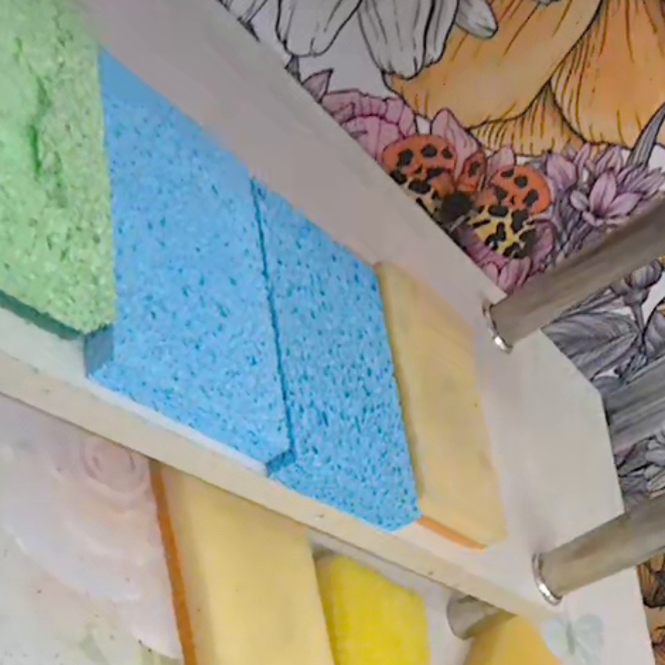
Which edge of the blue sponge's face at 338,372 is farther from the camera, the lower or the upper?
upper
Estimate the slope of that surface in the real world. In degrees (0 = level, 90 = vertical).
1 degree
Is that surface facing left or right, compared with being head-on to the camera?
right
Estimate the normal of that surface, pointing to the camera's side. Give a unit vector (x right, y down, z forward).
(0.73, -0.47, -0.49)
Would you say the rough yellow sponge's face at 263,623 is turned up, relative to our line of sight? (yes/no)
yes
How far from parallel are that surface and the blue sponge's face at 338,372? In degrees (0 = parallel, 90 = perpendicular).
1 degree
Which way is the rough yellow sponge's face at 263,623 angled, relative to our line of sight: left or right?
right
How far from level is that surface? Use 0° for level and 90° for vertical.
2 degrees
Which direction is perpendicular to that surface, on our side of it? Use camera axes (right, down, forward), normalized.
(0.73, -0.45, -0.51)
